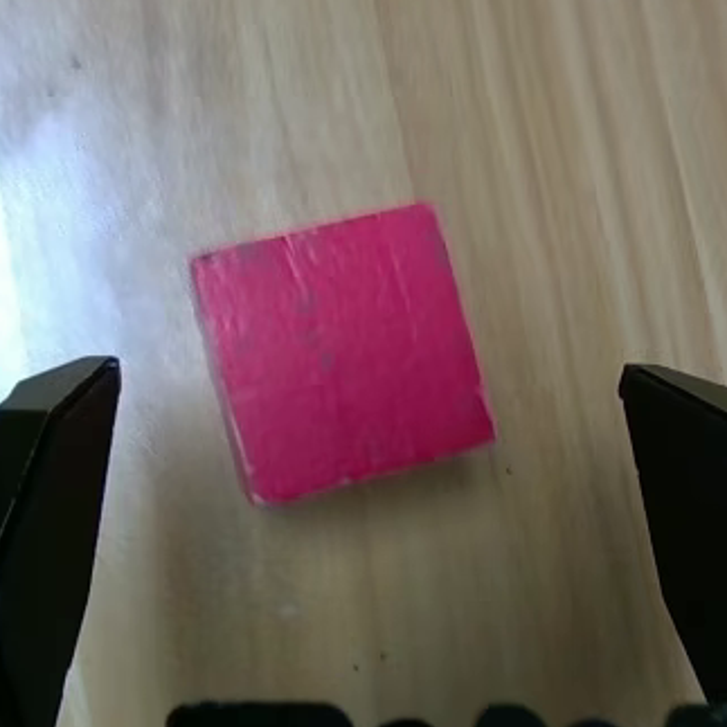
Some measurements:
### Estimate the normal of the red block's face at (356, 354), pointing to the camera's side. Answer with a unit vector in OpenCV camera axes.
[0.15, -0.08, -0.99]

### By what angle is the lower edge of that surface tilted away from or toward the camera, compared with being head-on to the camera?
5 degrees toward the camera

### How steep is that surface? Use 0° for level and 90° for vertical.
2 degrees

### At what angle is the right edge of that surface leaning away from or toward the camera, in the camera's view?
8 degrees away from the camera

